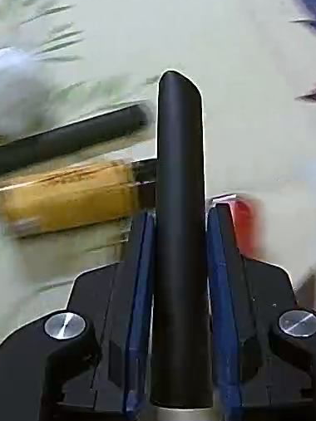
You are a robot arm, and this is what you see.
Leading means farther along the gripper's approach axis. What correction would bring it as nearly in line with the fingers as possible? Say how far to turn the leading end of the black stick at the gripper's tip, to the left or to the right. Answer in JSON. {"turn": "right", "degrees": 1}
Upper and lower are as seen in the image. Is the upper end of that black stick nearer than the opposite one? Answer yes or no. no
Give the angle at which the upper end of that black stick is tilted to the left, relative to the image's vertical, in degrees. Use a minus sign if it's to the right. 1
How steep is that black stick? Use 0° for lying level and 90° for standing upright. 9°
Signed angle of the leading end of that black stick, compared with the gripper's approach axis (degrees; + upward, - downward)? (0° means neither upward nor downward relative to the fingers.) 35
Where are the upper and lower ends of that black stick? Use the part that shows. (179,70) and (184,409)
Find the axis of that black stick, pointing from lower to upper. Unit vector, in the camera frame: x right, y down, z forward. (0.01, -0.89, 0.46)
